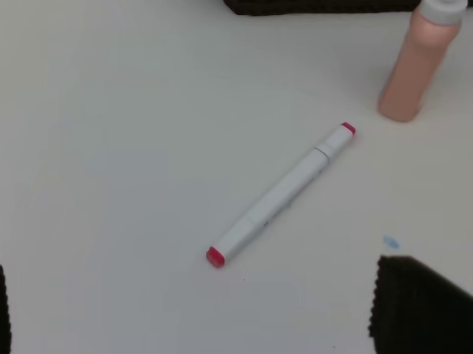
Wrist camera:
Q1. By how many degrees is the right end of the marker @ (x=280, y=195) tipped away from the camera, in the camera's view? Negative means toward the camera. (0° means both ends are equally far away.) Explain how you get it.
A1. Ends: right (x=353, y=127); left (x=209, y=262)
Axis, left to right (right, down, forward): x=0.67, y=-0.60, z=0.43
Result: 29

